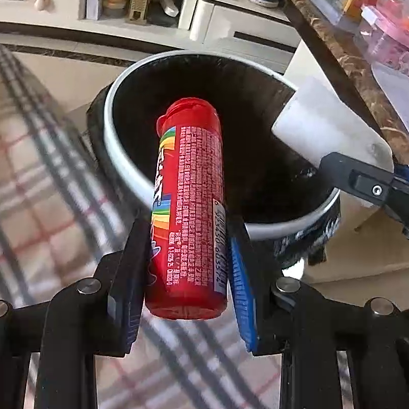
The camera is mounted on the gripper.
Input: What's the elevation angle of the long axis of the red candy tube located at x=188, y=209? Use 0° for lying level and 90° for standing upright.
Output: 6 degrees
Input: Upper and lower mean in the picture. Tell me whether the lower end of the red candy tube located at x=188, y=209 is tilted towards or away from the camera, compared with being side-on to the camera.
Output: towards
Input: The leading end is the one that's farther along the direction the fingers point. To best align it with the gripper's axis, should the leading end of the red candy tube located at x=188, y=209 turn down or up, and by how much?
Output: turn it 38 degrees down
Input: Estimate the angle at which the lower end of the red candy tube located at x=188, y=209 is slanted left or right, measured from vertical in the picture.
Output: 2 degrees left
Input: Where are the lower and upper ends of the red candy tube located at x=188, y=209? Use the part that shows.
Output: x=184, y=320 and x=192, y=97
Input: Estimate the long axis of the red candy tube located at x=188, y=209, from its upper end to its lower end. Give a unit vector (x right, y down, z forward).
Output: [0.00, 0.90, -0.44]
